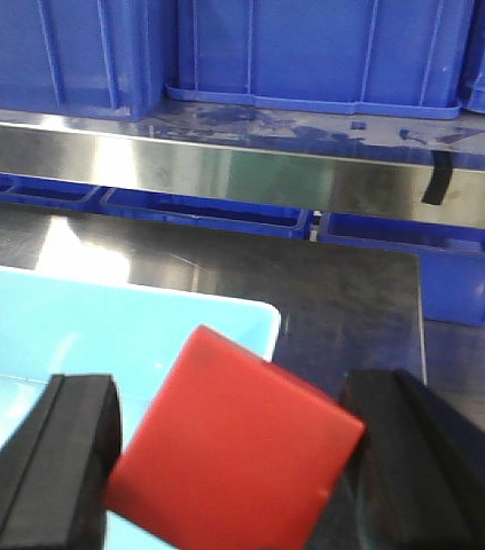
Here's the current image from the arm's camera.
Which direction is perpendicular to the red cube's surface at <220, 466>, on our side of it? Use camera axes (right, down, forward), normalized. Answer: [0.11, 0.01, -0.99]
